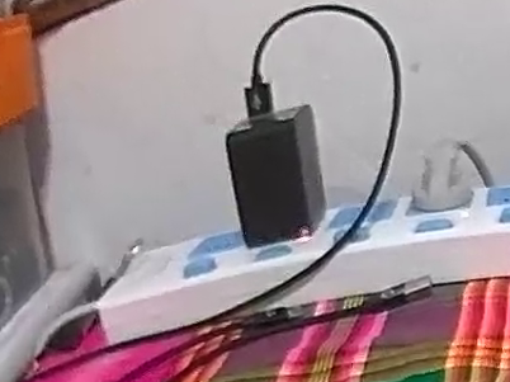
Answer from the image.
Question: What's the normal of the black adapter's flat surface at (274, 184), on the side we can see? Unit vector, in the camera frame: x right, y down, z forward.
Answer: x=-0.20, y=0.29, z=-0.94

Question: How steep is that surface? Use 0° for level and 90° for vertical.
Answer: 89°

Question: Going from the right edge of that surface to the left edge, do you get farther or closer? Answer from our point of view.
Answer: farther

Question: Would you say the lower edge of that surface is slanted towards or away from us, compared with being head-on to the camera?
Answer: away

